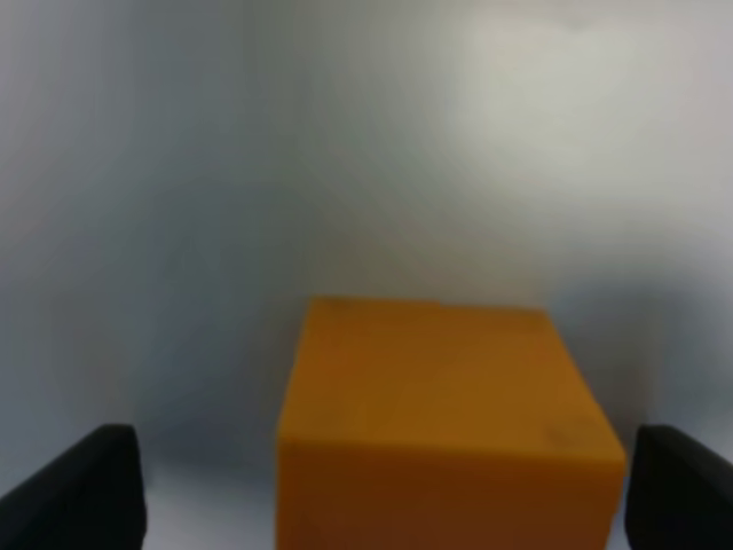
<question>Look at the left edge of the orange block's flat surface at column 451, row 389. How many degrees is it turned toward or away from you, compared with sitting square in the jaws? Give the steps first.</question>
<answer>Normal (right, down, forward): x=0.06, y=-0.92, z=-0.39
Line between the fingertips: x=1.00, y=-0.01, z=-0.01
Result: toward by 4 degrees</answer>
